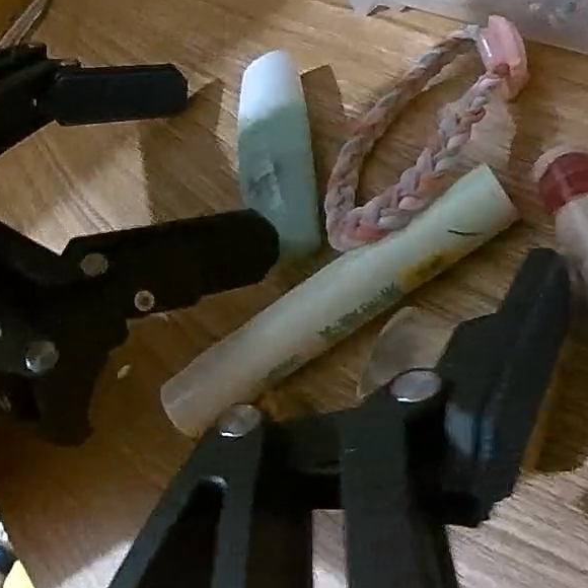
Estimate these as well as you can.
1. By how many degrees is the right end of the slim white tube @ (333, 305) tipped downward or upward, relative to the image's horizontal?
up by 33°
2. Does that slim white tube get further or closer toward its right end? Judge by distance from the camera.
closer
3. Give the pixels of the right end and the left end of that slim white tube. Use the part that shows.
(506, 194) and (168, 416)
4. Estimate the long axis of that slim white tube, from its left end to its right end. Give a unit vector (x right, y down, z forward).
[0.78, -0.51, -0.36]
